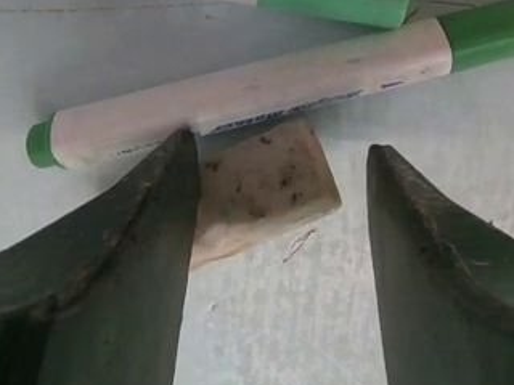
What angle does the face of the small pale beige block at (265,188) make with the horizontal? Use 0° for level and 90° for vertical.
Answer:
29 deg
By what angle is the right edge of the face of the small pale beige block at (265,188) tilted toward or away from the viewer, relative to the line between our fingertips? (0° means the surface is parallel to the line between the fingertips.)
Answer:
5 deg toward the viewer
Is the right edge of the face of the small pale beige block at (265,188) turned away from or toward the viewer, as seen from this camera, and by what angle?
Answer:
7 deg toward the viewer
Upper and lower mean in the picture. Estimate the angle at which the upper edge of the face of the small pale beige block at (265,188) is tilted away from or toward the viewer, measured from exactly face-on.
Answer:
2 deg away from the viewer
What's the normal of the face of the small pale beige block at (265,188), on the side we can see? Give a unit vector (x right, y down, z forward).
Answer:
x=-0.13, y=-0.02, z=-0.99
